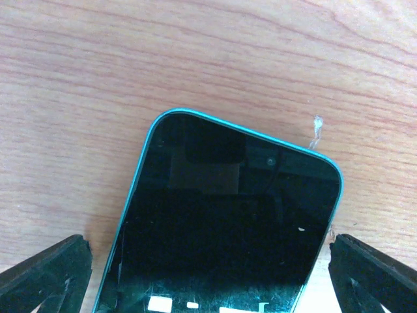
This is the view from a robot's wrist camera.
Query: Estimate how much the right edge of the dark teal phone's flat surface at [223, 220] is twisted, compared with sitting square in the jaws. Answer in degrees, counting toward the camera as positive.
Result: -3
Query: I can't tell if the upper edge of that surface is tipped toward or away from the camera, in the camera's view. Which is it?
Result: toward
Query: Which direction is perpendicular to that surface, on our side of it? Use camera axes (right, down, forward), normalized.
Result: (0.04, 0.11, -0.99)
